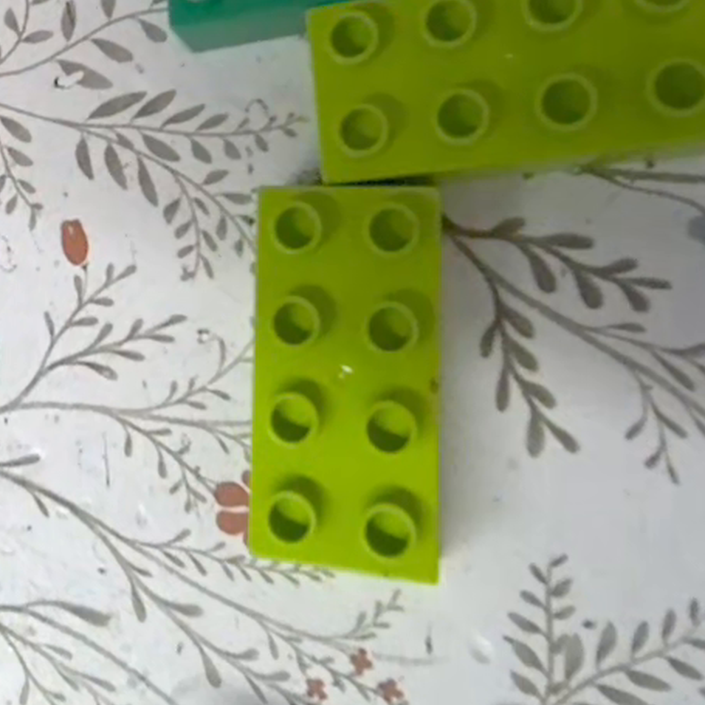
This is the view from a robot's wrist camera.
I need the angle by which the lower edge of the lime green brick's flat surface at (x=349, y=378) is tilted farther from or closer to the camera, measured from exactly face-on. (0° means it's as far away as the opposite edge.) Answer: Farther by 2°.
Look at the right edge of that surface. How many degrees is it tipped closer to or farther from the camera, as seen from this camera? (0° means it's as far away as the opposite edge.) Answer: Closer by 4°.
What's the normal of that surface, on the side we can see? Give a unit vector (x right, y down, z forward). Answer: (-0.07, 0.01, -1.00)
